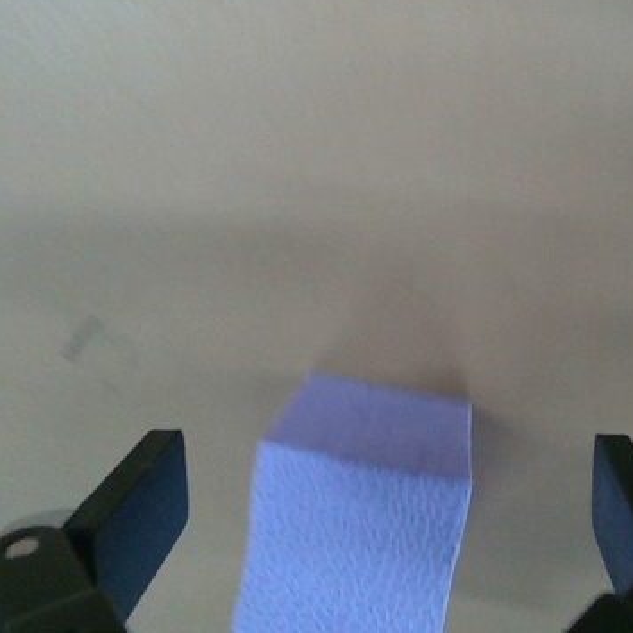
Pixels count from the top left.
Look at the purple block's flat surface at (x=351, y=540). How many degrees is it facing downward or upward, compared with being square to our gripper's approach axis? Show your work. Normal (right, down, forward): [-0.20, 0.25, -0.95]
Fingers: [0.16, -0.23, 0.96]
Result: down by 1°
